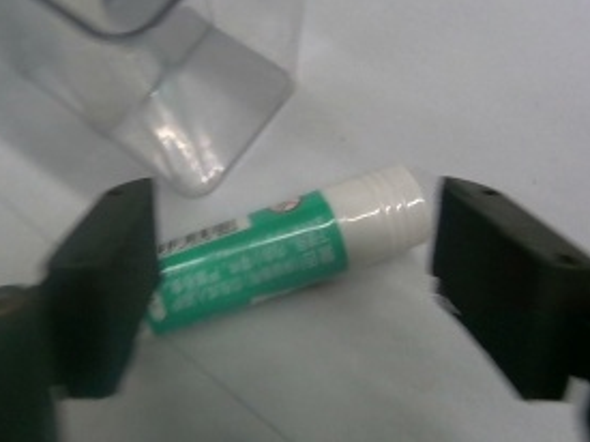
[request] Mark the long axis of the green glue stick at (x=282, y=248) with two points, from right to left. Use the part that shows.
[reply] (x=425, y=199) and (x=140, y=296)
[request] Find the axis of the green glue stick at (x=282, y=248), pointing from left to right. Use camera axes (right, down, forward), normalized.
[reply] (0.94, -0.32, 0.14)
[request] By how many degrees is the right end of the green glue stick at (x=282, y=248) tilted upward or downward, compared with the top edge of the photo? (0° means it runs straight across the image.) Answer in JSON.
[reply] {"direction": "up", "degrees": 19}
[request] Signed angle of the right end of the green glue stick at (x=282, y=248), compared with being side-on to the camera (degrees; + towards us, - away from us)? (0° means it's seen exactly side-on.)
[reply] -6
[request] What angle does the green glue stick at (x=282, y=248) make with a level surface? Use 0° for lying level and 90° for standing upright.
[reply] 0 deg
